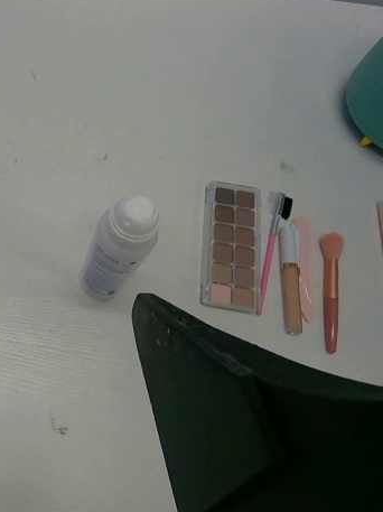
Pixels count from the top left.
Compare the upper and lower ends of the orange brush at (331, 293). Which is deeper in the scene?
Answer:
The upper end.
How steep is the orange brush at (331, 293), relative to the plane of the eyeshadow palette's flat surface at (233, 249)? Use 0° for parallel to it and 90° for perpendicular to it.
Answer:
0 degrees.
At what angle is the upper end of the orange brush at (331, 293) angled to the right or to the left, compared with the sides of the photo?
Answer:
To the right by 1 degree.
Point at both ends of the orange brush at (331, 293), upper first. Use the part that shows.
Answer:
(332, 233) and (330, 353)
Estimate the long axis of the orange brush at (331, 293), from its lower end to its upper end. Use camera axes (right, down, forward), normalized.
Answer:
x=0.11, y=-0.92, z=0.38
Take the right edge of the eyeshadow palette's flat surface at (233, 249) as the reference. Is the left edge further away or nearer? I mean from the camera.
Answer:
Nearer.
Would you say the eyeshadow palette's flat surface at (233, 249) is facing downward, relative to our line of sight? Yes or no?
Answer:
No.
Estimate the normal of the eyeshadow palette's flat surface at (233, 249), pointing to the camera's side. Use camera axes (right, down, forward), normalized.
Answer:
x=0.32, y=-0.33, z=-0.89
